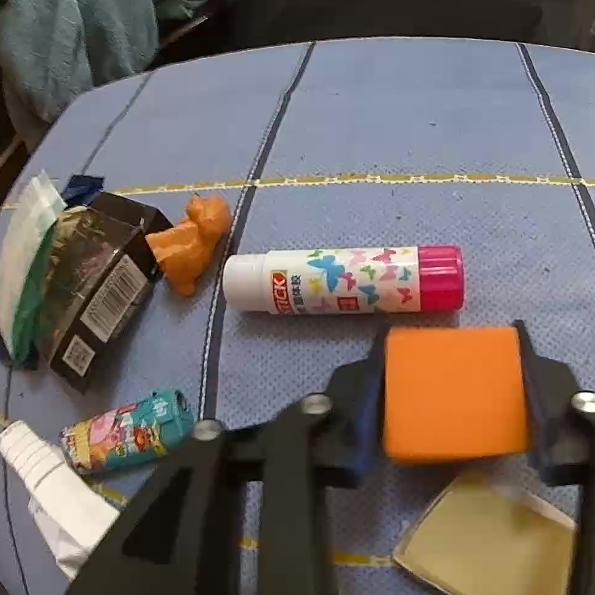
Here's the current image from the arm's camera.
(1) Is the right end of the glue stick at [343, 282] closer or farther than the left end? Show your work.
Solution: Ends: right [464, 277]; left [223, 285]
Axis, left to right (right, down, forward): (0.95, -0.03, -0.31)
Result: closer
